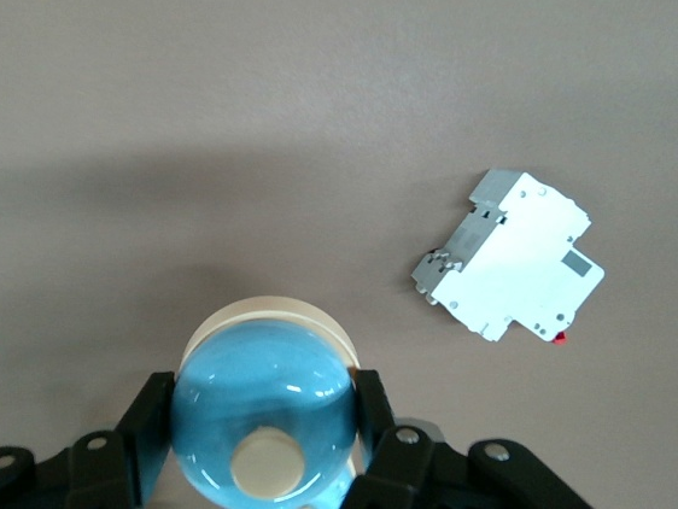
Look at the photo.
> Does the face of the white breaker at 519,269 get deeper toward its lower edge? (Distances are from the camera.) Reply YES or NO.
YES
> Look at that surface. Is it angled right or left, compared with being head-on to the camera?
right
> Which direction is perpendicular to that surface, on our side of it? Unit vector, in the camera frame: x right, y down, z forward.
x=0.13, y=0.24, z=-0.96
